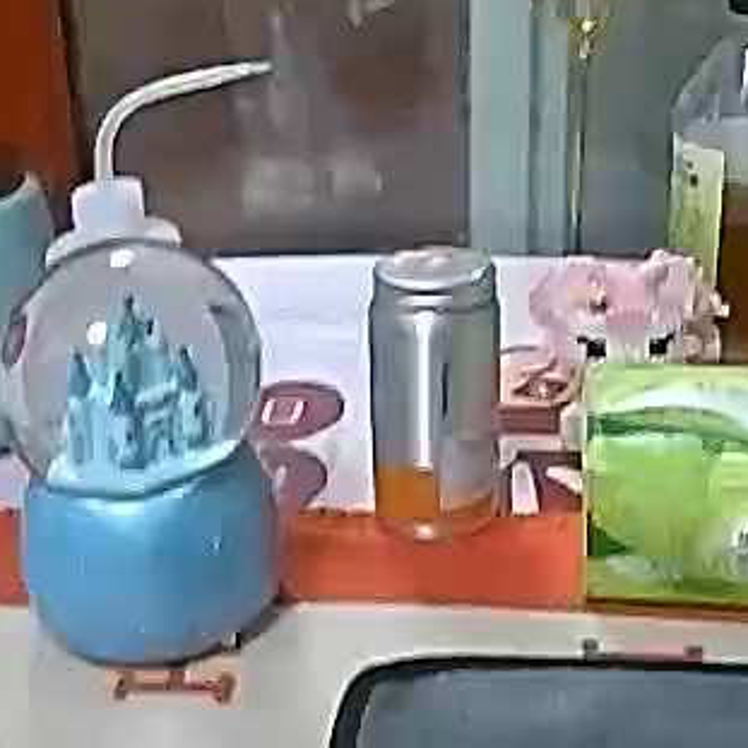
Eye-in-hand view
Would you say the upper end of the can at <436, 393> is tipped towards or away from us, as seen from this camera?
towards
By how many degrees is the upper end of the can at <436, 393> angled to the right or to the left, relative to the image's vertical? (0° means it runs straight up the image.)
left by 1 deg
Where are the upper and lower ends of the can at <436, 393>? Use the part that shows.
<435, 249> and <438, 537>
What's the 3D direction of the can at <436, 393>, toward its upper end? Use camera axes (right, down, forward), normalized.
(-0.04, -0.94, -0.34)
